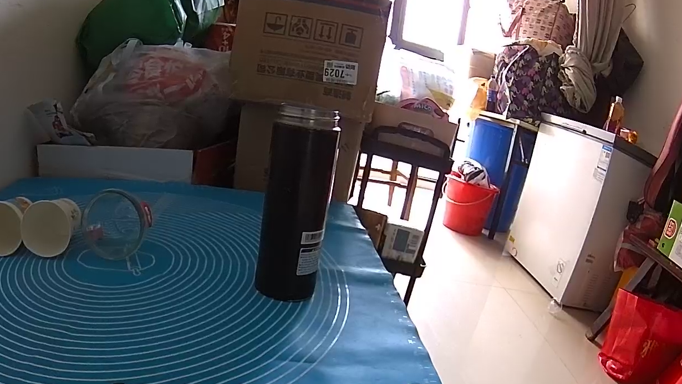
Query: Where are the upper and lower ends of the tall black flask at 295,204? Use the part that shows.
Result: 308,107 and 282,301
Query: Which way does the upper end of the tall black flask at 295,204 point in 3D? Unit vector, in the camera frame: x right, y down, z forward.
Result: [0.16, -0.96, -0.23]
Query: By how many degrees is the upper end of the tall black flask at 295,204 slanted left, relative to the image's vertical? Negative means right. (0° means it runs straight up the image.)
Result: -8
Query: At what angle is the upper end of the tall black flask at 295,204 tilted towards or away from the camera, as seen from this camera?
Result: 17° towards.
